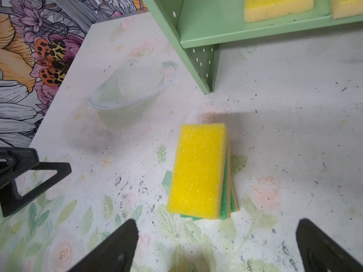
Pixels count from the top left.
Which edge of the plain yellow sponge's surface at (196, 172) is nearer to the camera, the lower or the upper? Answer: The lower edge.
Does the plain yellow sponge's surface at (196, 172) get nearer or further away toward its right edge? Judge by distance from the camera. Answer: Nearer.
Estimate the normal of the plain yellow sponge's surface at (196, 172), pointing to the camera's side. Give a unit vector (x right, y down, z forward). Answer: x=-0.49, y=-0.33, z=-0.81
